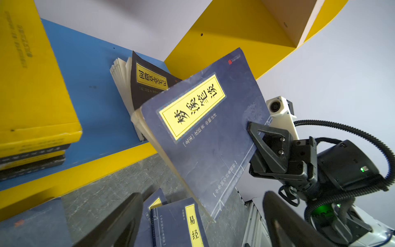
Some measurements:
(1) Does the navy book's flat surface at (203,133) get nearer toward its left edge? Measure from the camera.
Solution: yes
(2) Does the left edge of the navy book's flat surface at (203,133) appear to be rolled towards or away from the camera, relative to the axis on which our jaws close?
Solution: towards
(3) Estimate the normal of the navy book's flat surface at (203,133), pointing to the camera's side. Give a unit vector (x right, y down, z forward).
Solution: (0.63, -0.19, -0.75)
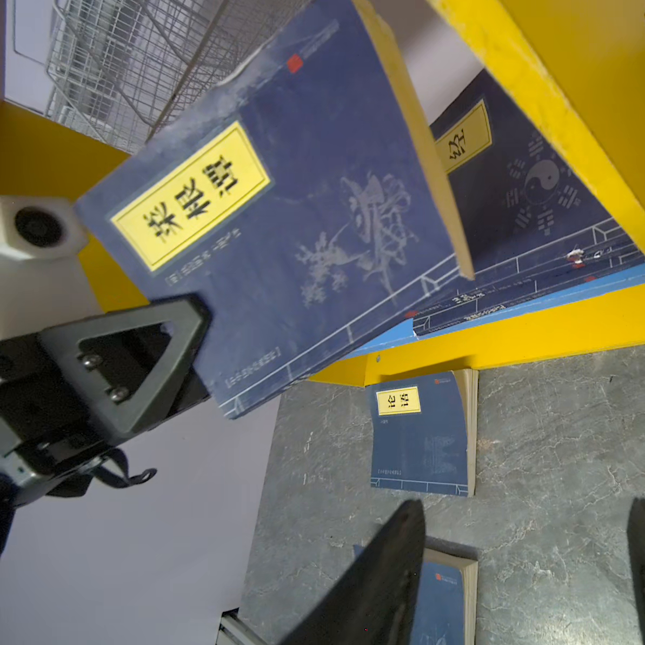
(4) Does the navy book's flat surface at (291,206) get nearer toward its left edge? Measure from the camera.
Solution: no
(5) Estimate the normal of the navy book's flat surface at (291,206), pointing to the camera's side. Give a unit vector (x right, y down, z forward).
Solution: (-0.58, 0.18, -0.79)
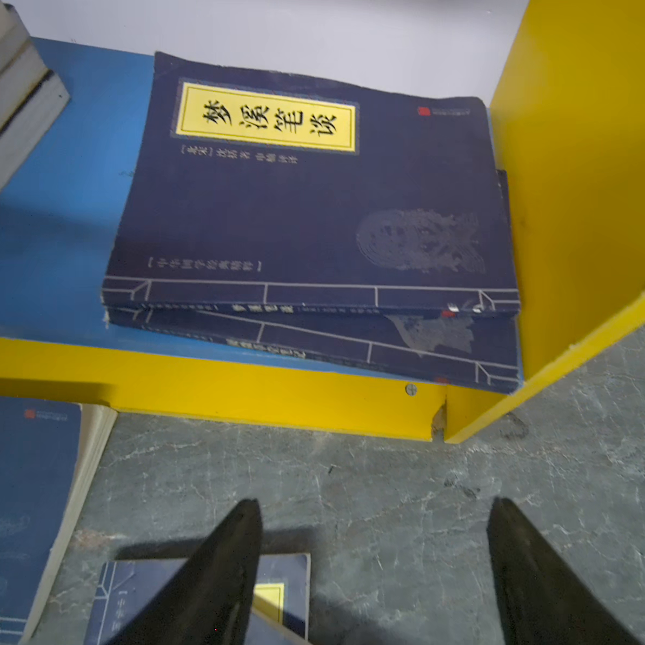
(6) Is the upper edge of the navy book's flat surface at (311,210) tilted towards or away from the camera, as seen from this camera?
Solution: away
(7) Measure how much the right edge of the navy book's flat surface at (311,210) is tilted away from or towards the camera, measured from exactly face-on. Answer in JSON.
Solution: {"direction": "towards", "degrees": 3}
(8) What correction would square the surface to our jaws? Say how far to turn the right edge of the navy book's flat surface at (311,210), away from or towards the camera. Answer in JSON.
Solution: {"turn": "towards", "degrees": 5}
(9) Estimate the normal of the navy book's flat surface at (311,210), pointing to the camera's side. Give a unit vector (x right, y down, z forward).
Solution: (-0.03, -0.35, -0.93)
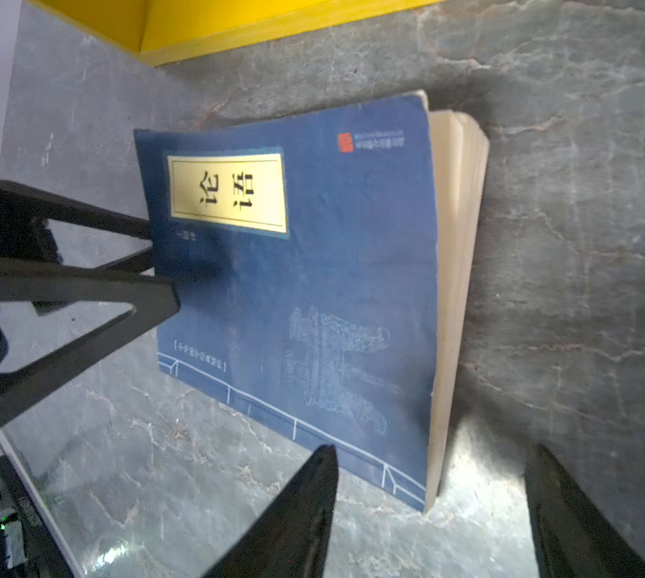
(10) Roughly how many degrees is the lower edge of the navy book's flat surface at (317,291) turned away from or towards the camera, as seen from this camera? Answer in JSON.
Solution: {"direction": "away", "degrees": 12}
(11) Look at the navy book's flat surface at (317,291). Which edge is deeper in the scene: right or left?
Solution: the left edge
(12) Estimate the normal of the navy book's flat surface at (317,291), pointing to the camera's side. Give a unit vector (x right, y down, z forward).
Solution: (-0.71, 0.14, -0.69)
